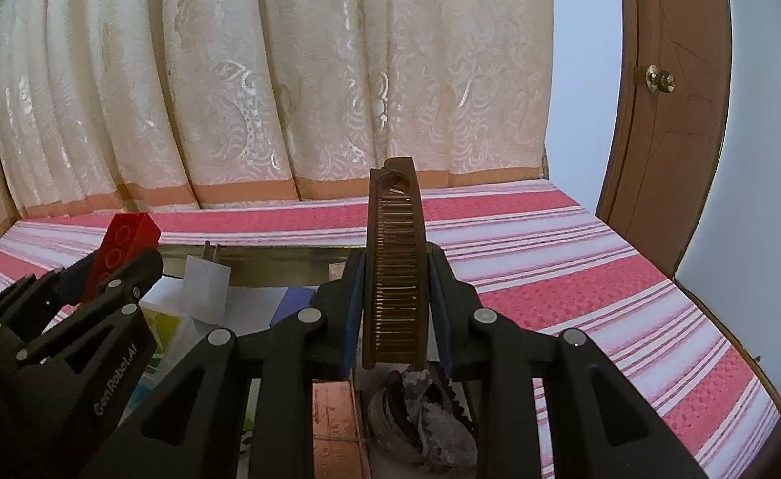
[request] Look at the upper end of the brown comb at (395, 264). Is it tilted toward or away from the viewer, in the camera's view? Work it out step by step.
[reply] Ends: upper (395, 157); lower (396, 369)
Axis, lower to upper (right, down, forward): (0.01, -0.87, 0.50)
Result: Away from the viewer
